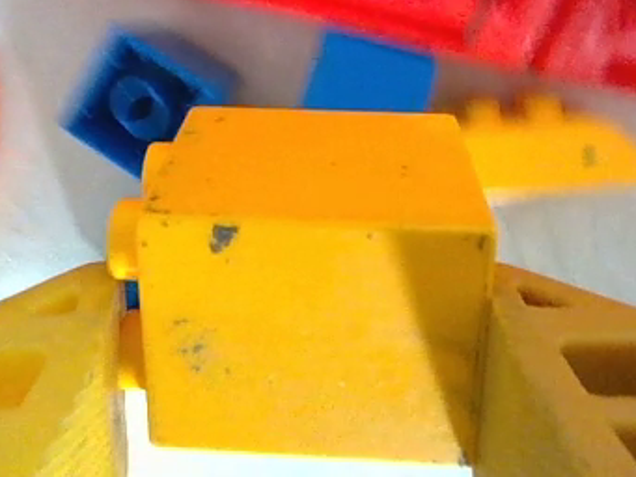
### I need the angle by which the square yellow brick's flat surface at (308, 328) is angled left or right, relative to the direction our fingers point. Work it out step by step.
Normal (right, down, forward): [-0.08, 0.53, -0.84]
Fingers: [-0.03, -0.67, 0.74]
Result: 6 degrees left

